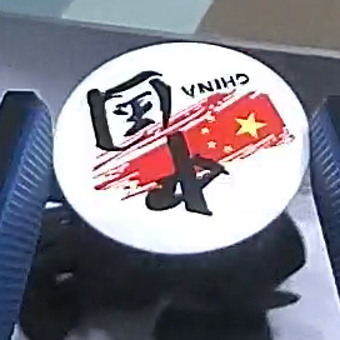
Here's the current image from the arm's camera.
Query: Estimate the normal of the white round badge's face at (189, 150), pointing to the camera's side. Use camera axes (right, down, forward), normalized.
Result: x=-0.08, y=-0.41, z=-0.91
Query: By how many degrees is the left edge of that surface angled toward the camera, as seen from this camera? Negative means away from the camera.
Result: -4
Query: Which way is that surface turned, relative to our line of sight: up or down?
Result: Up
